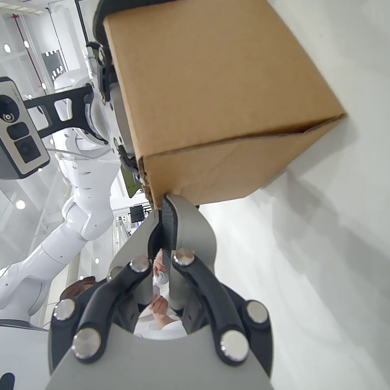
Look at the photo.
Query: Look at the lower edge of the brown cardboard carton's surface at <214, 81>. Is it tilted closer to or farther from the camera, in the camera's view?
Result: closer to the camera
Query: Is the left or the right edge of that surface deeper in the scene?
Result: the right edge
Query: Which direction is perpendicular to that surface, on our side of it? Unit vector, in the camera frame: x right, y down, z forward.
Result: [0.08, -0.26, -0.96]
